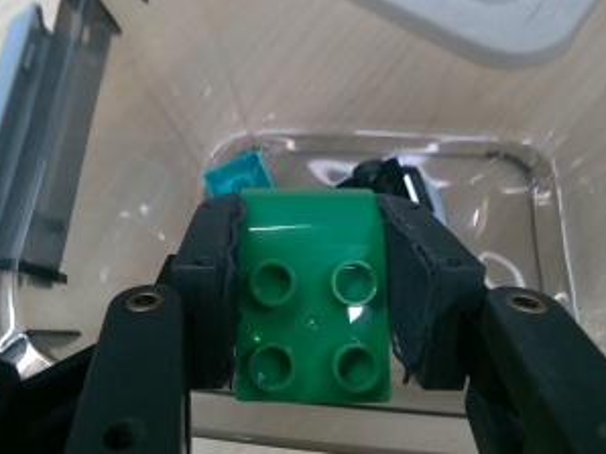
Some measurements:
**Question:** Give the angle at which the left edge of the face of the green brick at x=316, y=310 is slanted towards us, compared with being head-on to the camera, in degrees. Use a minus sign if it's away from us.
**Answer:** 5

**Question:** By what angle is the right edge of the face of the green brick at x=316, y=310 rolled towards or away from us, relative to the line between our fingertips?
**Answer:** 0 degrees

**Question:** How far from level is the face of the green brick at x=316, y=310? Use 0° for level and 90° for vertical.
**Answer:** 11 degrees

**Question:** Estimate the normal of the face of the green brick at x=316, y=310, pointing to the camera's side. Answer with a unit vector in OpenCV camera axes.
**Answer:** (0.07, -0.13, -0.99)

